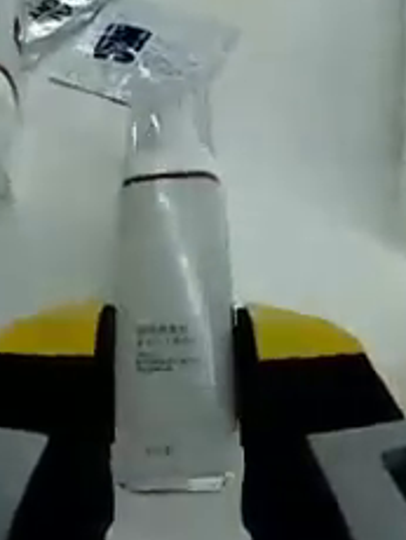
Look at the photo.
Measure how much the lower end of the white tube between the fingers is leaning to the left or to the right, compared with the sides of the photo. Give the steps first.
Ends: lower (182,489); upper (168,94)
Result: 2° right
